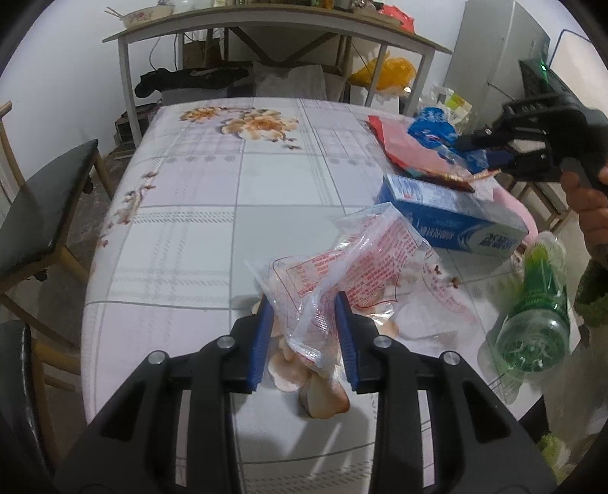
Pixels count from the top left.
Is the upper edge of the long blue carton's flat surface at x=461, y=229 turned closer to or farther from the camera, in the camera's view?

closer to the camera

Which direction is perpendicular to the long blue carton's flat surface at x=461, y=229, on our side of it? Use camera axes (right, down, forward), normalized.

x=-0.03, y=0.73, z=-0.69

